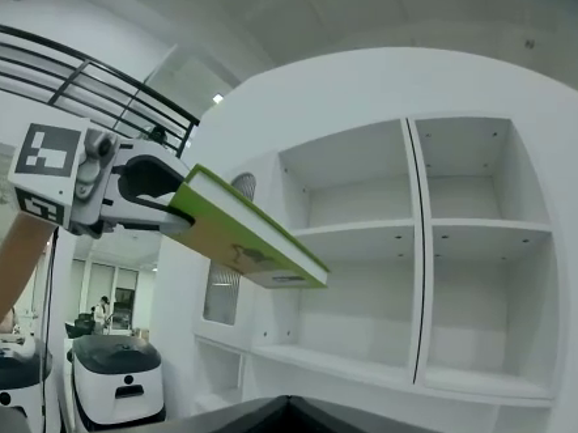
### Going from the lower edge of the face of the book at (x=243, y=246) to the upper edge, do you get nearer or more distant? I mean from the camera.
nearer

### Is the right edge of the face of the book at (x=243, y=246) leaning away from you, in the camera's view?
no

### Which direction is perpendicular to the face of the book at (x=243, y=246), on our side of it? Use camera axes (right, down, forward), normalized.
(-0.20, 0.75, -0.62)

